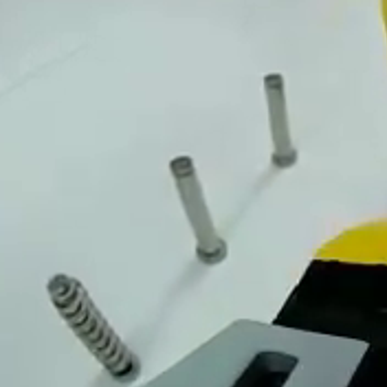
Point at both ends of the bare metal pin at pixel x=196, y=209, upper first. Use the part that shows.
x=179, y=156 and x=216, y=262

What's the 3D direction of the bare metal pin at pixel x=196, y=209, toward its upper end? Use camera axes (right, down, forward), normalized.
x=-0.22, y=-0.74, z=-0.64

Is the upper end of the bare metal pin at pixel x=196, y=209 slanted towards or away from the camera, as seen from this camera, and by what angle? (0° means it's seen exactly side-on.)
42 degrees towards

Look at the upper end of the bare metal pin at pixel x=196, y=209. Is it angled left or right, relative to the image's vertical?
left

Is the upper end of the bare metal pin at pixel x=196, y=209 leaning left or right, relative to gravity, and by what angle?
1 degree right

